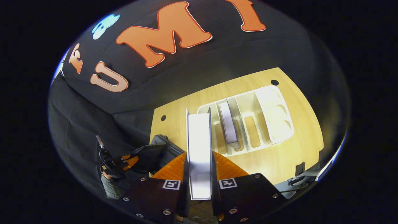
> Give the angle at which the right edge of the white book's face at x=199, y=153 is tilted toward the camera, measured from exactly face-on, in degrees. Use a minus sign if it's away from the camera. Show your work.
Normal (right, down, forward): [-0.04, -0.36, -0.93]
Result: 2
